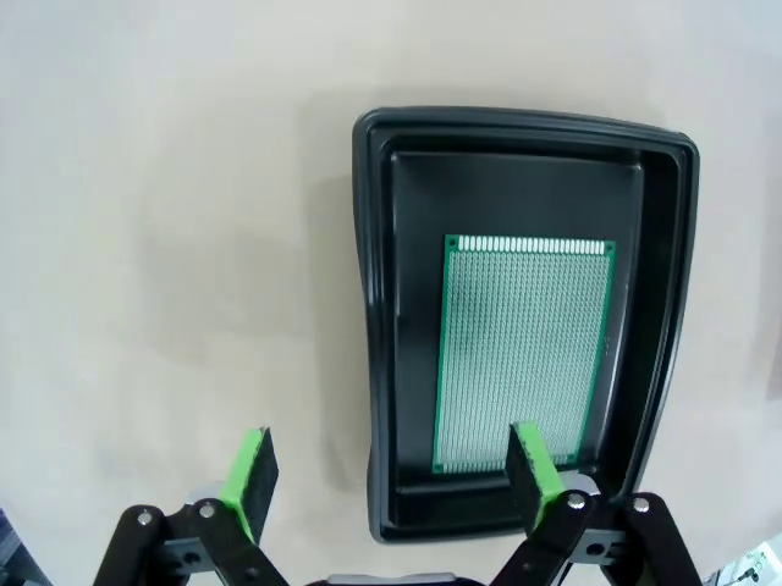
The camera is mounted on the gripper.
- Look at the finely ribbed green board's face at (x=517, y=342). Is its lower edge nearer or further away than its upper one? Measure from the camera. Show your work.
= Normal (right, down, forward): x=0.04, y=0.26, z=-0.97
Result: Further away.
